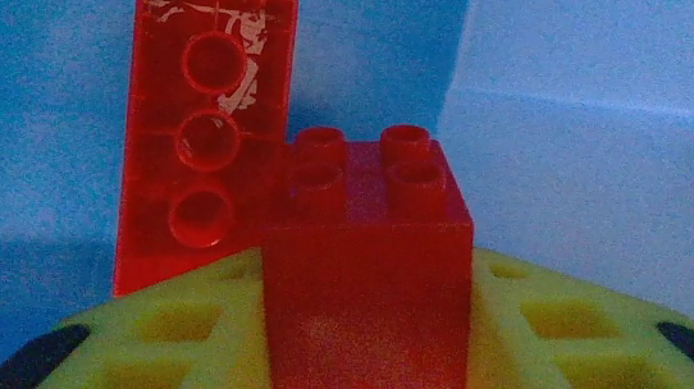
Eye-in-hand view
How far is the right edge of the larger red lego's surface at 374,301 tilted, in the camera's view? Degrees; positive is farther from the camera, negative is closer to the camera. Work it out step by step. Normal (right, down, forward): [0.00, 0.37, -0.93]
Result: 3
